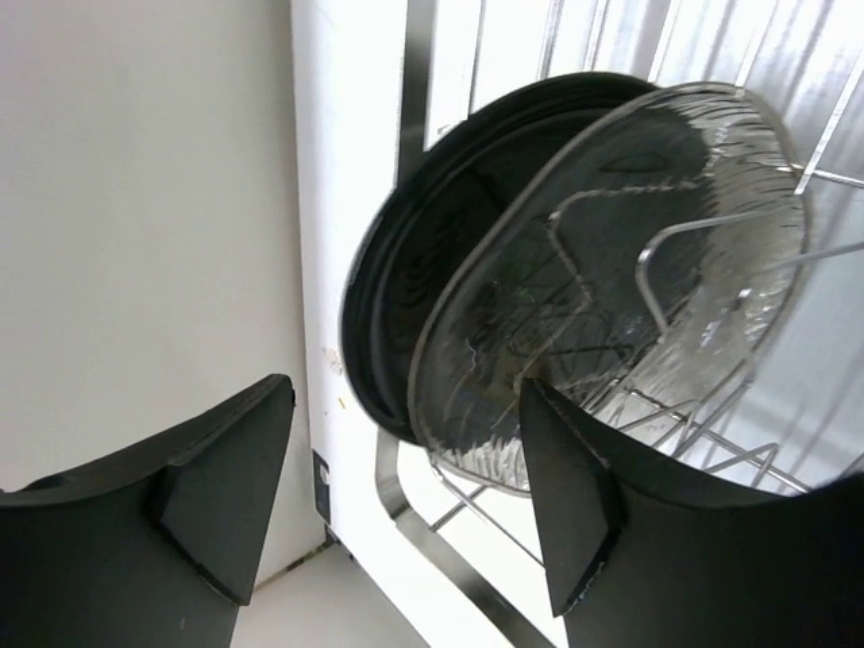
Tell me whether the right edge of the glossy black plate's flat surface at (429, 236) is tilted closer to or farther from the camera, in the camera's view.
Farther.
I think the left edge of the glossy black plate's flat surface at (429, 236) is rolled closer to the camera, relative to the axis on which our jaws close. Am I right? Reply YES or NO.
YES
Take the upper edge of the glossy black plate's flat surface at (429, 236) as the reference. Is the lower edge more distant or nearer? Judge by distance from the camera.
More distant.
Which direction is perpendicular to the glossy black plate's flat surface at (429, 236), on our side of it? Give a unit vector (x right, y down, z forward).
[0.37, 0.54, -0.76]
